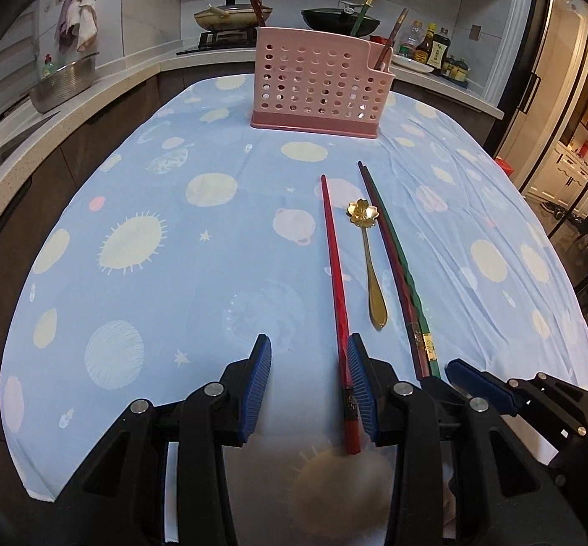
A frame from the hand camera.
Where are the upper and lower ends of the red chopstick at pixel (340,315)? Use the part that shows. (323,174) and (352,454)
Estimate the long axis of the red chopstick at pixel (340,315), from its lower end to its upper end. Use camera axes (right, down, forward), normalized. (0.00, -0.82, 0.58)
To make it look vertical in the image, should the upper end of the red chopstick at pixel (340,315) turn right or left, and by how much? turn it 6 degrees right
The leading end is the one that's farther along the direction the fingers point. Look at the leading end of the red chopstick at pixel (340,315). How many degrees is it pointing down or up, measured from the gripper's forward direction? 39 degrees up
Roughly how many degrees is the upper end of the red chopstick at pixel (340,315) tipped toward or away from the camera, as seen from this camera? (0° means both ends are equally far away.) 35 degrees away from the camera
